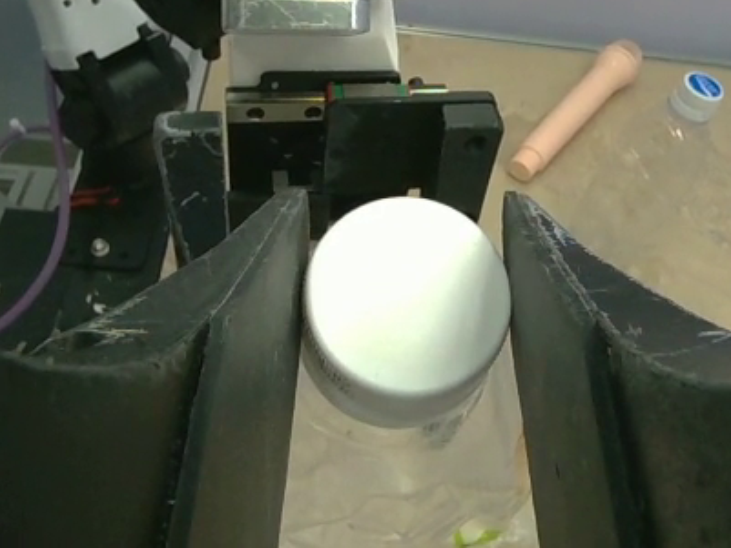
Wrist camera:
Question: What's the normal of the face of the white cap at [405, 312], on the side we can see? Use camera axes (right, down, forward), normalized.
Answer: x=0.07, y=-0.43, z=-0.90

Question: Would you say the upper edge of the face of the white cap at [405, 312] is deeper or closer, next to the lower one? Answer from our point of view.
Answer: Deeper

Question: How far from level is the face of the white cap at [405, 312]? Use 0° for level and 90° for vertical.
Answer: 6°

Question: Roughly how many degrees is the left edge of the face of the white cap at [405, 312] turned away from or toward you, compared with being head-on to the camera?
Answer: Toward me by 8°

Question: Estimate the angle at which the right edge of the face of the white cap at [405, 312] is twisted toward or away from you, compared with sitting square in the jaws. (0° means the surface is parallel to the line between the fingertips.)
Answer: Away from me by 8°

